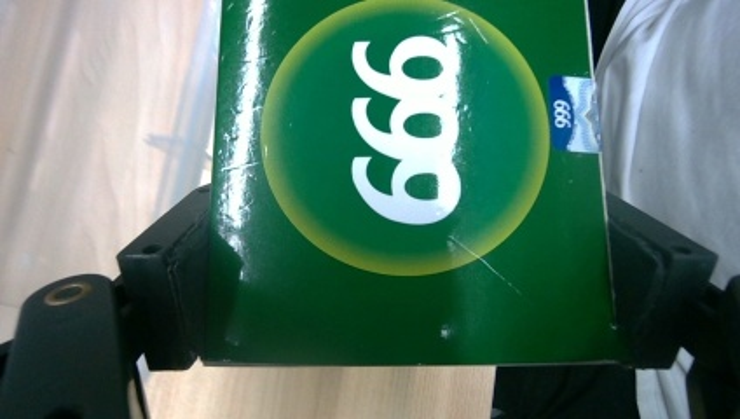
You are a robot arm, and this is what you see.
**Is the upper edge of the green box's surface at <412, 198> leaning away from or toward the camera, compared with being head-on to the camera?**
Away.

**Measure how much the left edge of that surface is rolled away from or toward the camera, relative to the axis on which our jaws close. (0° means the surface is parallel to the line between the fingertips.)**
Away by 1 degree.

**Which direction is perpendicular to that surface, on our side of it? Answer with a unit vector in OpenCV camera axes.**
(-0.02, -0.14, -0.99)

